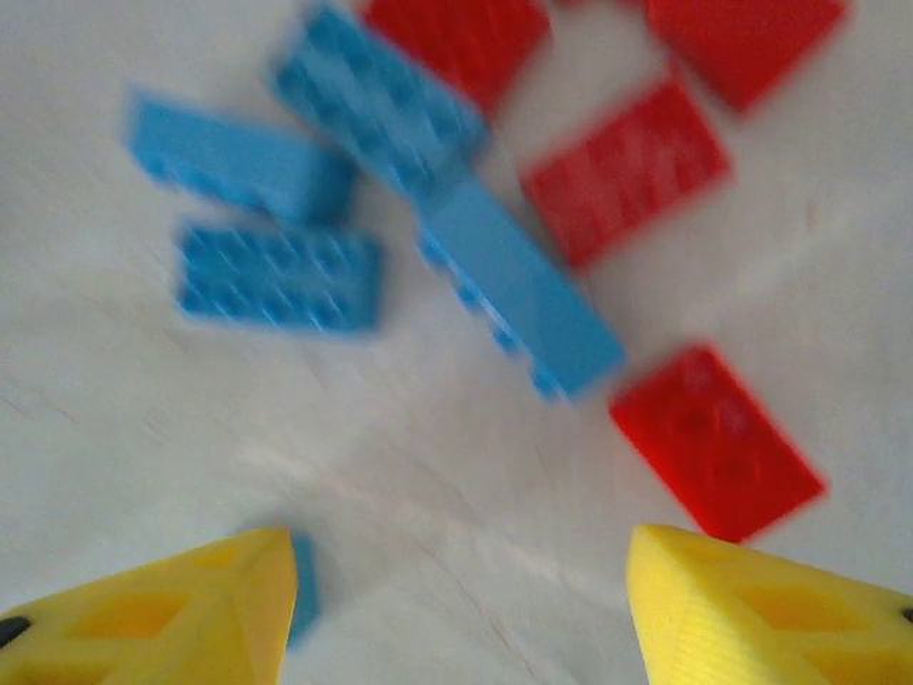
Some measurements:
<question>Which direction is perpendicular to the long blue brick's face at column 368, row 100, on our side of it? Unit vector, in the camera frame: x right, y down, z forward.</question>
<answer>[-0.25, 0.10, -0.96]</answer>
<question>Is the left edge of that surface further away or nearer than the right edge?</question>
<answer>further away</answer>
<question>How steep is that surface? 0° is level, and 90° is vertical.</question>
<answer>2°</answer>
